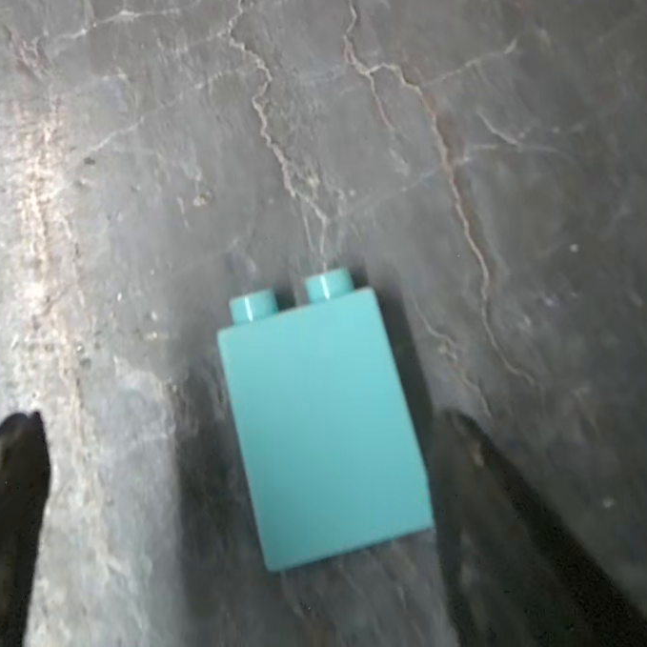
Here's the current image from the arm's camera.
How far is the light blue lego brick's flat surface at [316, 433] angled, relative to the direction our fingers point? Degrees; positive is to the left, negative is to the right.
6
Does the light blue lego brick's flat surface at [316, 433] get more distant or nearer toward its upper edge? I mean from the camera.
nearer
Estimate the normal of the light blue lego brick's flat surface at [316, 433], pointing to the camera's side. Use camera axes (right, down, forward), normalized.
x=0.03, y=0.08, z=-1.00
